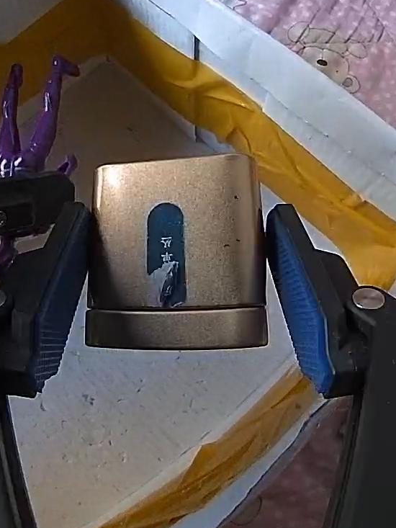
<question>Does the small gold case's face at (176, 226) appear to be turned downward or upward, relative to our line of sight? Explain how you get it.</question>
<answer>Normal (right, down, forward): [-0.14, -0.13, -0.98]
Result: Upward.</answer>
